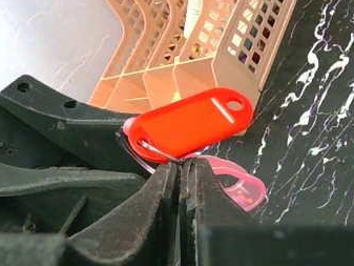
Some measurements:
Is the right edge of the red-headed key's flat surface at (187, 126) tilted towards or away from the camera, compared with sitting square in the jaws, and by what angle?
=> 4° towards the camera
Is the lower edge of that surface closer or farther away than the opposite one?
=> closer
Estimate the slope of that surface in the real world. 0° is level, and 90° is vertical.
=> 45°
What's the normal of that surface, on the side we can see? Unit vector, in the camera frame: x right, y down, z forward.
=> x=-0.11, y=-0.34, z=-0.94
